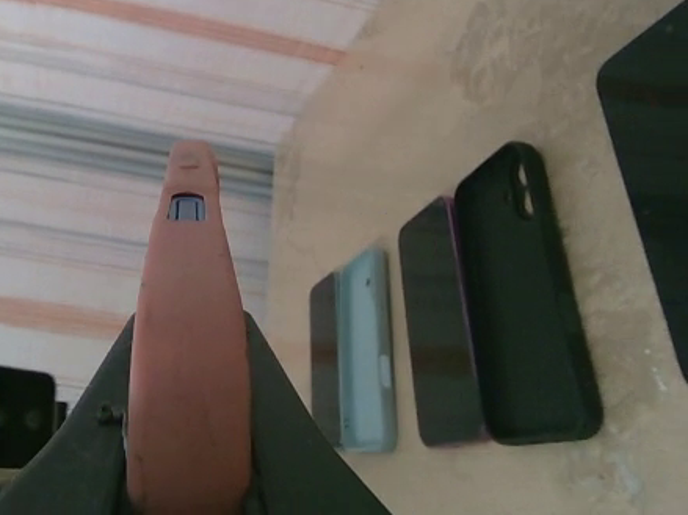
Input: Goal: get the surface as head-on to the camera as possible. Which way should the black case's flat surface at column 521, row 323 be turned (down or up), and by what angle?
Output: turn it down by 9°
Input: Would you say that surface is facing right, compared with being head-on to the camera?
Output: no
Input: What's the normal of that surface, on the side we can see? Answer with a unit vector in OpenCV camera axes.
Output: (-0.93, -0.14, -0.35)
